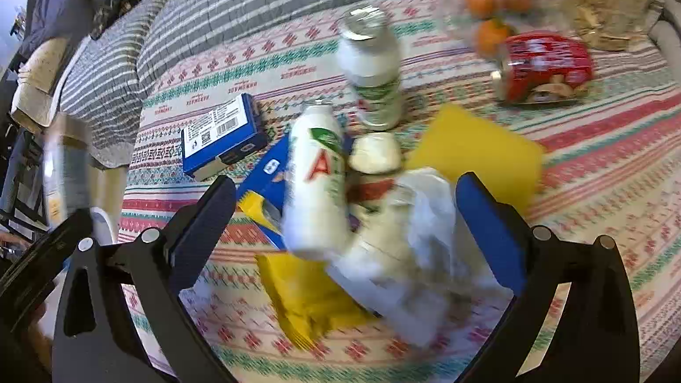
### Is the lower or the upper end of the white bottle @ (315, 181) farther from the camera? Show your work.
Ends: upper (318, 101); lower (314, 260)
Axis, lower to upper (right, down, forward): x=-0.02, y=-0.91, z=0.42
Result: upper

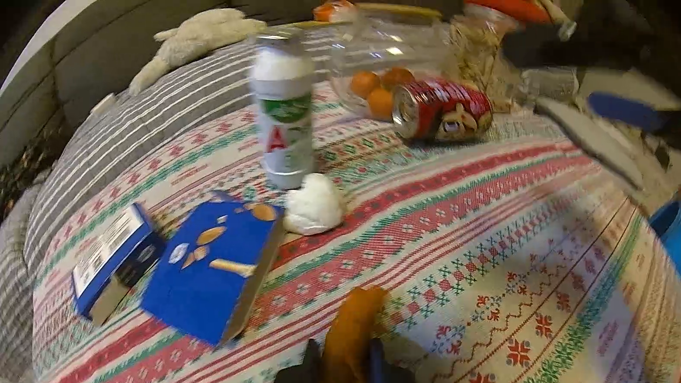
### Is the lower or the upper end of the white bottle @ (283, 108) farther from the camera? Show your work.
Ends: upper (278, 30); lower (291, 188)
Axis, lower to upper (right, down, forward): x=0.05, y=-0.71, z=-0.70
Result: lower

